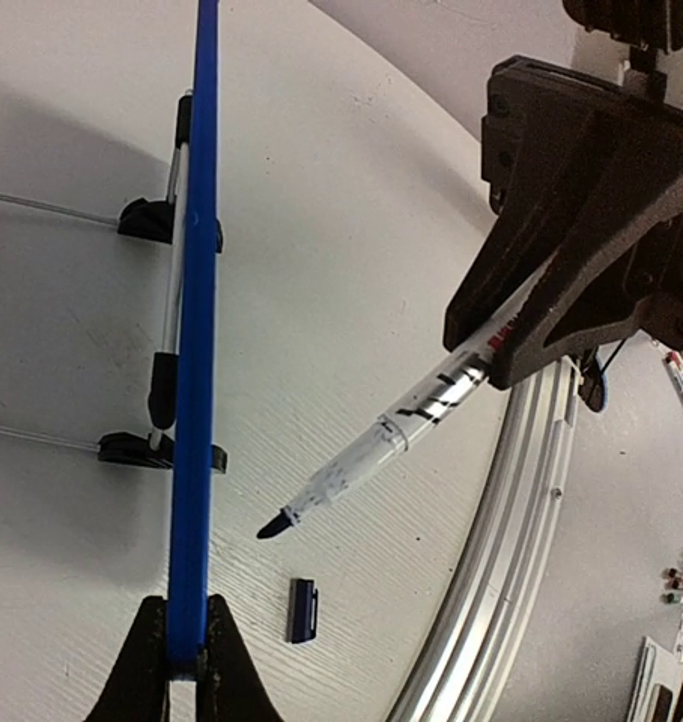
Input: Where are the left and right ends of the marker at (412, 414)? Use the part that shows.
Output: (260, 541) and (551, 273)
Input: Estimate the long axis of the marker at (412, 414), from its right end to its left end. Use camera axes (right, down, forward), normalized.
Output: (-0.73, 0.59, -0.34)
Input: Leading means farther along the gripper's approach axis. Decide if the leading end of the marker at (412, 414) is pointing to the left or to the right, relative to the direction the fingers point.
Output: to the right
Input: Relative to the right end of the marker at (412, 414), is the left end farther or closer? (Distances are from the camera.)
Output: closer
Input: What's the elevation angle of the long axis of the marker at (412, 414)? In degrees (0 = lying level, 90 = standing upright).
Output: 21 degrees
